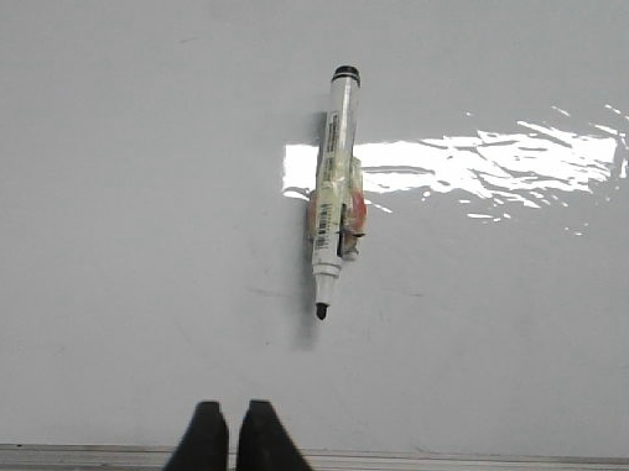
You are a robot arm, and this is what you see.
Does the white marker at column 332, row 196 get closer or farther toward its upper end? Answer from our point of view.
farther

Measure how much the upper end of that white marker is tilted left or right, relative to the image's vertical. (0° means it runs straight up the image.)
right by 5 deg

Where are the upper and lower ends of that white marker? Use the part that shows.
column 345, row 65 and column 321, row 318

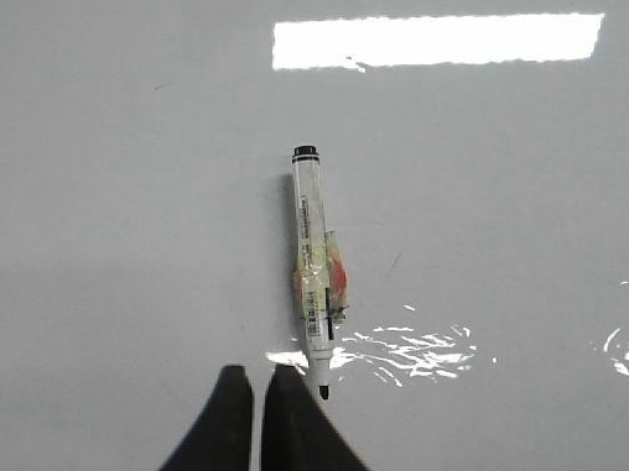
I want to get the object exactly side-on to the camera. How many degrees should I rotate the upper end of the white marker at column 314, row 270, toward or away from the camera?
turn it toward the camera by 4 deg

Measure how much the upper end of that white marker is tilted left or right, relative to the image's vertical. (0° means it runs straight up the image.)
left by 4 deg

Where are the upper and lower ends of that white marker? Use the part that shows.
column 304, row 146 and column 323, row 398

